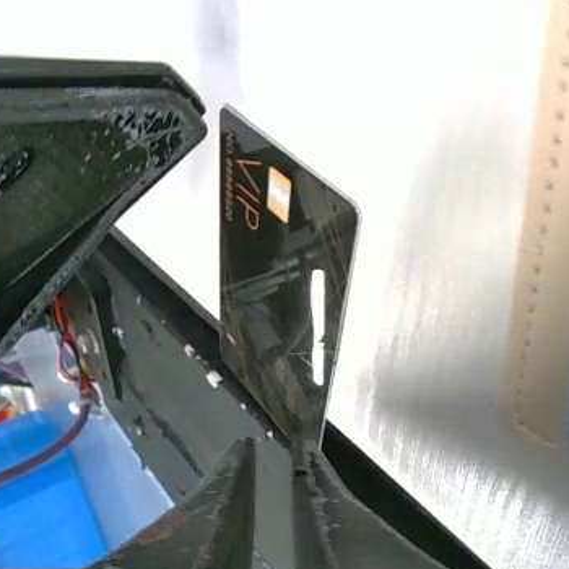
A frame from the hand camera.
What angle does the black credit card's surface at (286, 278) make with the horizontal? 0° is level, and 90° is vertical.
2 degrees

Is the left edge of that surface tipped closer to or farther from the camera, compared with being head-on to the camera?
Farther from the camera

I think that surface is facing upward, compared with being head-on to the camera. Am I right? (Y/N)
N

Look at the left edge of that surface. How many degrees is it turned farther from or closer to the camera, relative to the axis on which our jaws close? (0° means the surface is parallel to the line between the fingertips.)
56 degrees farther from the camera

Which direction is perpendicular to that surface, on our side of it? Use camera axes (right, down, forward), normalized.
[-0.83, 0.30, -0.47]

